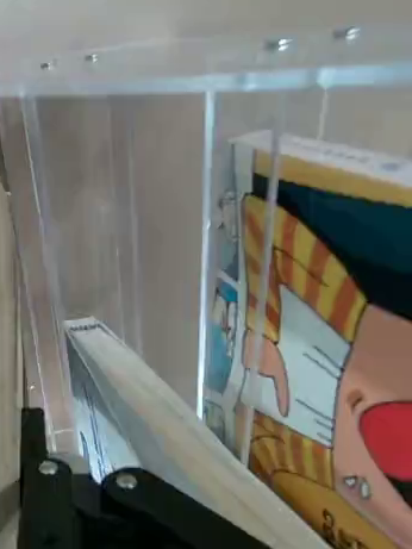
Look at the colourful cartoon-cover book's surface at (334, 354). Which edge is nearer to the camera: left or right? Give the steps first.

Normal (right, down, forward): x=-0.81, y=0.24, z=-0.53
Result: Right.

